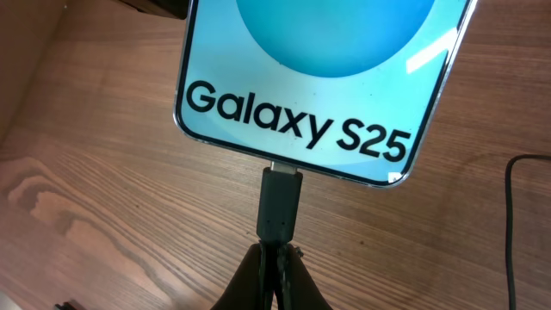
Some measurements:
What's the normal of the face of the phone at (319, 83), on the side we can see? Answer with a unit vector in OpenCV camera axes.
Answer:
(-0.13, 0.20, -0.97)
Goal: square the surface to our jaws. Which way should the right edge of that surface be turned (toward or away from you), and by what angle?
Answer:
Turn it away from me by 8°.
